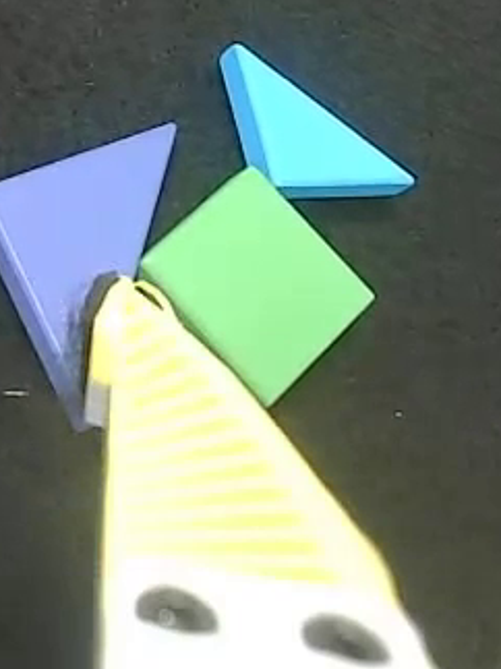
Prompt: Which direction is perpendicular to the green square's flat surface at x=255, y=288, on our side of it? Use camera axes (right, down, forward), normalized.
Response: (0.51, -0.22, -0.83)

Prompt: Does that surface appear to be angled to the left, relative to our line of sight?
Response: no

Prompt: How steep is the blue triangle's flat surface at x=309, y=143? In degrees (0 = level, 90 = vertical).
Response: 1 degree

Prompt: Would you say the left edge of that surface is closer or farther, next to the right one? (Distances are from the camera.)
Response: closer

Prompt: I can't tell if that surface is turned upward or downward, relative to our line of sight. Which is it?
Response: upward

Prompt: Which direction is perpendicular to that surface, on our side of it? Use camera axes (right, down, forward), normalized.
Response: (0.49, -0.22, -0.84)

